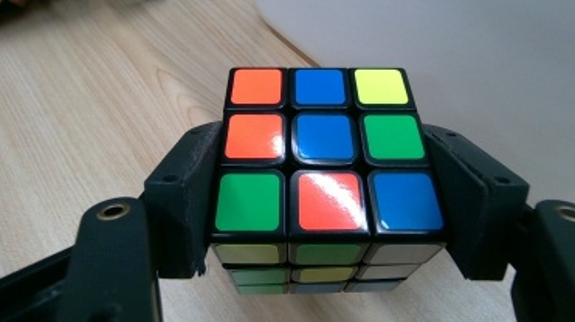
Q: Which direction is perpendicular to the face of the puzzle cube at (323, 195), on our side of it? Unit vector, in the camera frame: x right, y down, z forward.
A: x=-0.01, y=-0.50, z=-0.87
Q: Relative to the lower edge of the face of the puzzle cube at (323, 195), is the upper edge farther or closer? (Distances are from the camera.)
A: farther
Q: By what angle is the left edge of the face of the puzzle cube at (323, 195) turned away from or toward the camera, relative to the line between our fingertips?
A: 1 deg away
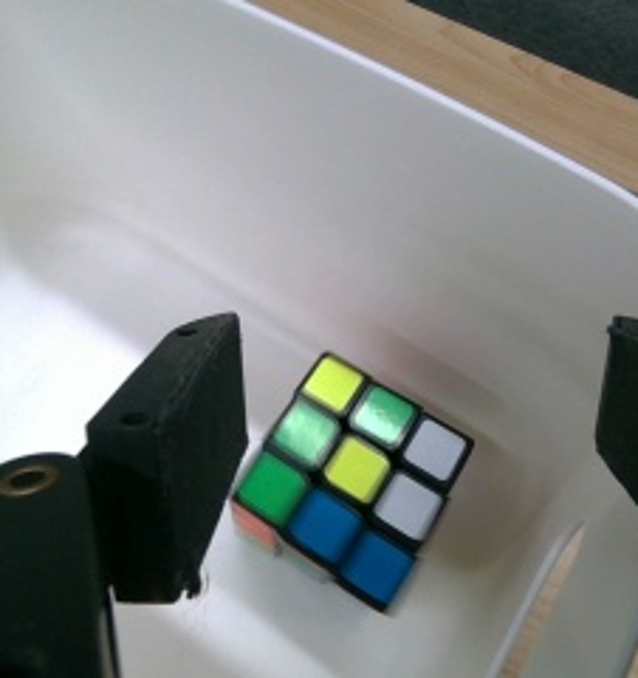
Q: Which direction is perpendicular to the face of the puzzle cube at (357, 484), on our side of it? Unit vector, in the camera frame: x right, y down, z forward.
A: x=-0.06, y=-0.38, z=-0.92
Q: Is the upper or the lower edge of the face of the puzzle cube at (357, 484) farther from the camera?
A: upper
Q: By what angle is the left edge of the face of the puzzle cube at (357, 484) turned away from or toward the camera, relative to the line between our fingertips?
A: 0 deg
